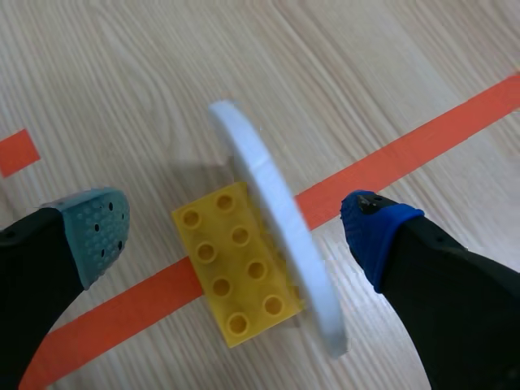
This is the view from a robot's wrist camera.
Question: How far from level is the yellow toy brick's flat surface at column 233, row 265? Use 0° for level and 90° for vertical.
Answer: 2 degrees

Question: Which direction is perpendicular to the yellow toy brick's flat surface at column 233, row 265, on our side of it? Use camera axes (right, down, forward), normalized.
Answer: x=0.05, y=-0.24, z=-0.97

